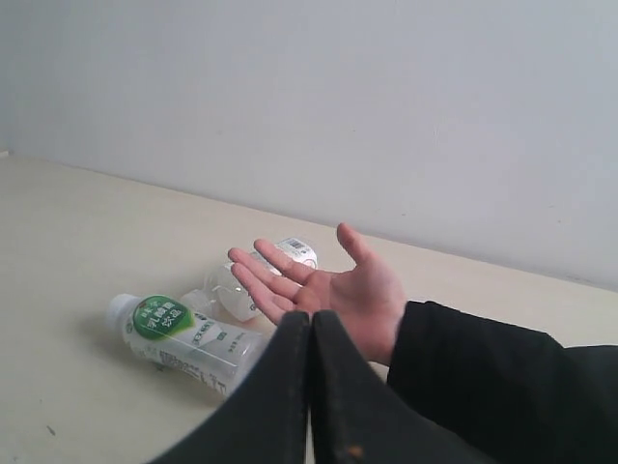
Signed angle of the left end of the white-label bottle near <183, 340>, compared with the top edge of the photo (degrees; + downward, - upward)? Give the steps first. Ends: left <109, 306>; right <254, 373>
Result: -25
